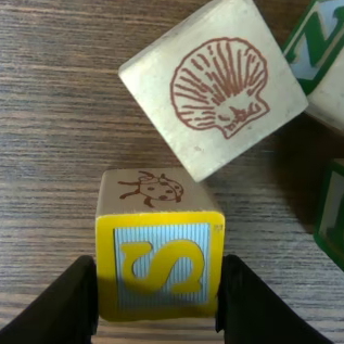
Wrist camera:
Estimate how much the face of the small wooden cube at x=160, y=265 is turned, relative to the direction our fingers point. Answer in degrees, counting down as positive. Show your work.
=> Normal (right, down, forward): x=0.11, y=0.34, z=-0.94
Fingers: x=-0.02, y=-0.50, z=0.87
Result: -10
